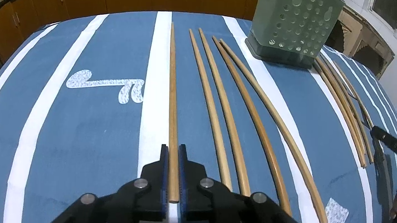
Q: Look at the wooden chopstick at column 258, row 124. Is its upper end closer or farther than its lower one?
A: Farther
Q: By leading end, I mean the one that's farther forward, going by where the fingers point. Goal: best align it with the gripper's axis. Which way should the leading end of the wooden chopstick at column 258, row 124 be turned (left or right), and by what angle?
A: Turn it right by 7 degrees
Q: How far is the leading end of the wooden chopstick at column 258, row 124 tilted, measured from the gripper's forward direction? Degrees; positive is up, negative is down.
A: 36
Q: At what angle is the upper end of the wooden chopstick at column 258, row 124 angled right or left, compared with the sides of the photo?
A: Left by 22 degrees
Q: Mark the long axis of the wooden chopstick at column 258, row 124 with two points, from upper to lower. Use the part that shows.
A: column 212, row 36 and column 287, row 217
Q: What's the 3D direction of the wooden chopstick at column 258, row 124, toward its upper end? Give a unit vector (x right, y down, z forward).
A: x=-0.19, y=-0.79, z=0.58
